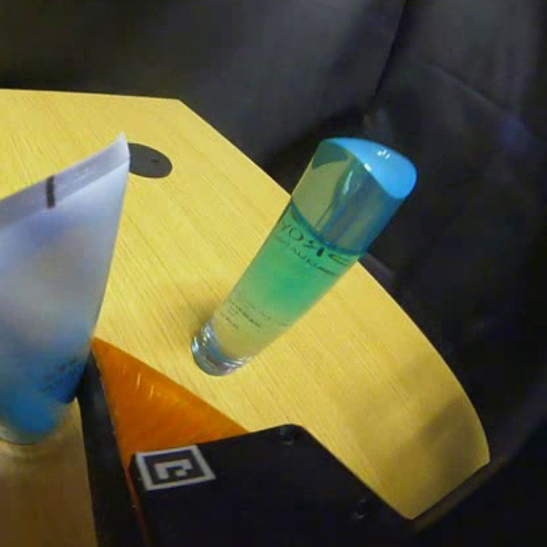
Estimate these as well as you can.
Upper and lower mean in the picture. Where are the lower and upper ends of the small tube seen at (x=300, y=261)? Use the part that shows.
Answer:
(x=199, y=367) and (x=380, y=142)
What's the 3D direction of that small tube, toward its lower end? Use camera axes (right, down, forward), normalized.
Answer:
(-0.46, 0.63, 0.63)
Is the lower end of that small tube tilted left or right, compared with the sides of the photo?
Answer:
Left.
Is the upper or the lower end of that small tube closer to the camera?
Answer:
Upper.
